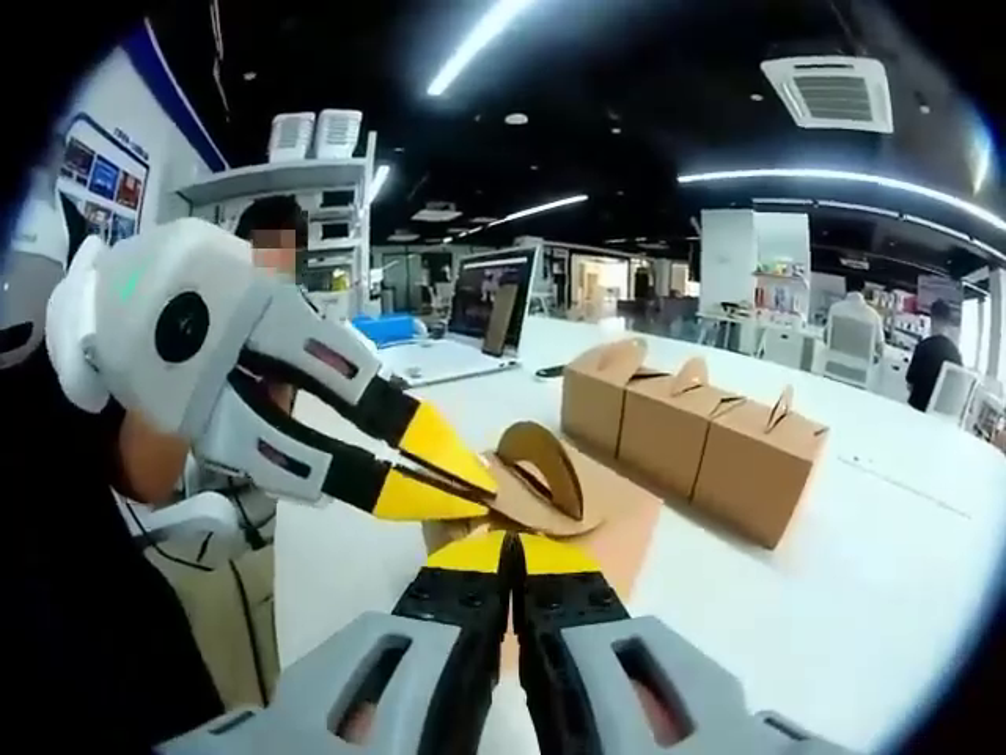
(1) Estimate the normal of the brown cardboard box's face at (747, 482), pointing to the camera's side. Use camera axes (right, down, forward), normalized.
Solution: x=-0.89, y=0.15, z=-0.43
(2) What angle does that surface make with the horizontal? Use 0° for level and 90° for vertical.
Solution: 89°
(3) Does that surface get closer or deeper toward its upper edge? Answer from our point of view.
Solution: closer
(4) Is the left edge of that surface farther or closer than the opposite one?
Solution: farther
